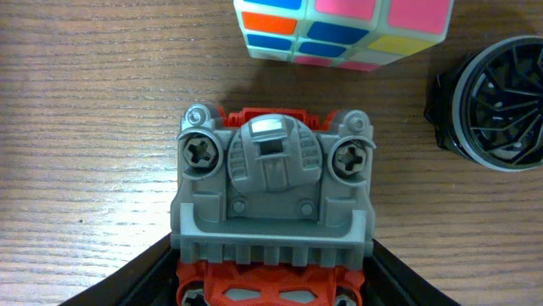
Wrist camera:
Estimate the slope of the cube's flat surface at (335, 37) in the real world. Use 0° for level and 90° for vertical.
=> 90 degrees
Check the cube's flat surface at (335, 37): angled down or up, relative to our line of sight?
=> down
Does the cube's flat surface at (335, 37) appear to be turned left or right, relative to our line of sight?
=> left
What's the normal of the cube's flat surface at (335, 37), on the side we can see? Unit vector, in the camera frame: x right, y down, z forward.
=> (-0.14, 0.98, 0.12)
